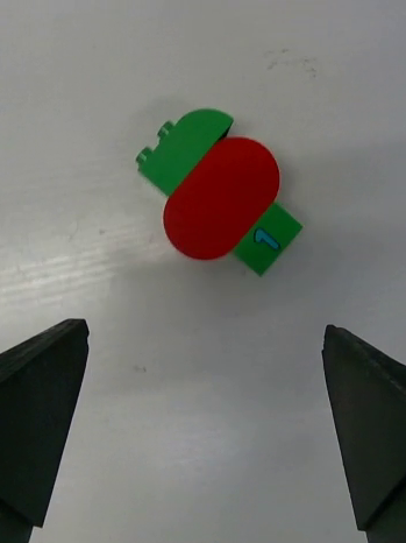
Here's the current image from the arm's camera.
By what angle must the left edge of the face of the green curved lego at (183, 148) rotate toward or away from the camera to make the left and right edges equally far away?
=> Turn it toward the camera by 3°.
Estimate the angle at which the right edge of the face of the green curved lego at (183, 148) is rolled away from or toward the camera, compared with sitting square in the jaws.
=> Away by 2°.
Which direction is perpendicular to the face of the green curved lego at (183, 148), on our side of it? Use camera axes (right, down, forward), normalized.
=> x=-0.01, y=0.04, z=-1.00
